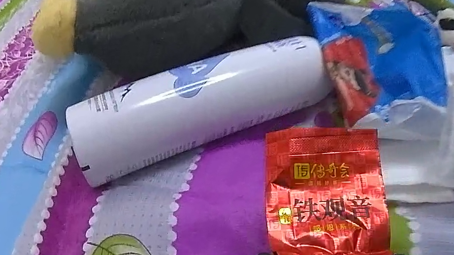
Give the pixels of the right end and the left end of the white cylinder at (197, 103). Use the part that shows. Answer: (325, 62) and (75, 153)
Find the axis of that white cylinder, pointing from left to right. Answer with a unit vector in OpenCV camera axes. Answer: x=0.90, y=-0.34, z=0.27
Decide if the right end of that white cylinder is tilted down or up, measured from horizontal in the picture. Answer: Up
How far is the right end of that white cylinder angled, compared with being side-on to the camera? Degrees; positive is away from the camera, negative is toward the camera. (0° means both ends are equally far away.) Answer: 15
